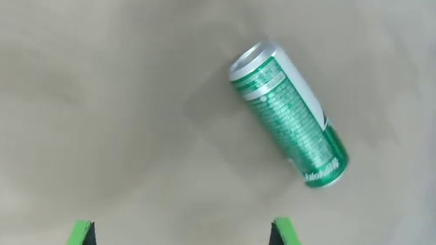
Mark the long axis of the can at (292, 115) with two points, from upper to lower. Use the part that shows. (245, 52) and (334, 182)
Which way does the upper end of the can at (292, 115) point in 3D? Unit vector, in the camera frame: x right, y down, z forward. x=-0.61, y=-0.74, z=-0.28
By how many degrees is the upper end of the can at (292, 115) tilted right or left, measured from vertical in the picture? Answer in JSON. {"direction": "left", "degrees": 34}
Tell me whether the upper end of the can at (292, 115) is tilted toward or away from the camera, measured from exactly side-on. Toward.
